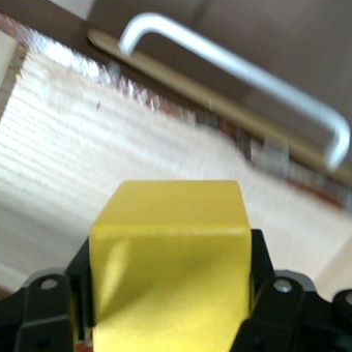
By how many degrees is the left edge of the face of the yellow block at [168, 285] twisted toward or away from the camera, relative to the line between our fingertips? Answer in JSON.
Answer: {"direction": "toward", "degrees": 2}
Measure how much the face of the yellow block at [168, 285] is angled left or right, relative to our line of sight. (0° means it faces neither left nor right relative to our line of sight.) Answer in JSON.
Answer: {"direction": "left", "degrees": 2}
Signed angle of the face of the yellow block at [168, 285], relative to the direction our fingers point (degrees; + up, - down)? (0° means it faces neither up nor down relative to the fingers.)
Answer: -2
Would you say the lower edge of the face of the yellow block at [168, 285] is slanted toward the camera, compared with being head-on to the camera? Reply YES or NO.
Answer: NO
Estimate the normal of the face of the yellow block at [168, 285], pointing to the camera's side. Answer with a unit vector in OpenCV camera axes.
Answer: [-0.02, 0.33, -0.94]
